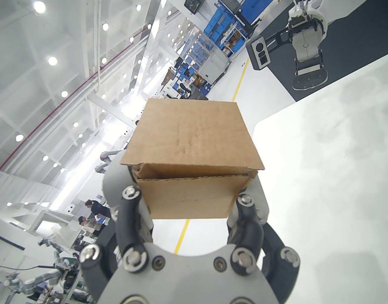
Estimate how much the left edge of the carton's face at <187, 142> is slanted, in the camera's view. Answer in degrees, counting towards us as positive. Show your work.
Normal (right, down, forward): x=0.07, y=-0.70, z=-0.71
Result: 3

